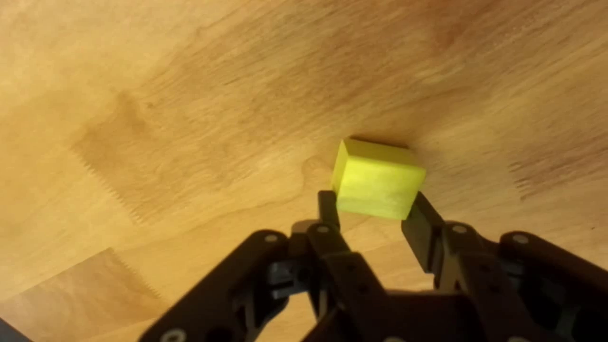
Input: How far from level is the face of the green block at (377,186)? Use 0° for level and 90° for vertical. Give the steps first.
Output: Normal (right, down, forward): [-0.17, 0.47, -0.86]
Up: [-0.22, 0.51, -0.83]
Result: 4 deg.
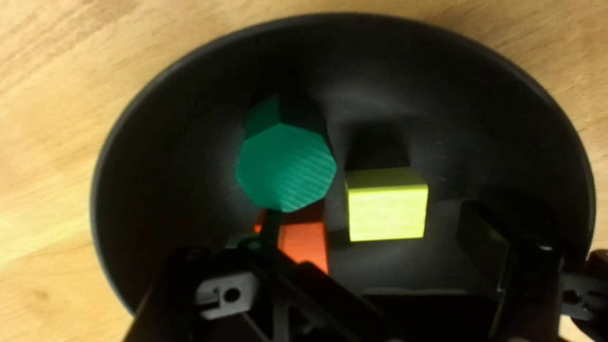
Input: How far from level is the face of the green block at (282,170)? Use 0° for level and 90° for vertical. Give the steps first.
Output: Normal (right, down, forward): [-0.06, 0.52, -0.85]
Up: [-0.05, 0.50, -0.86]
Result: 1 deg.
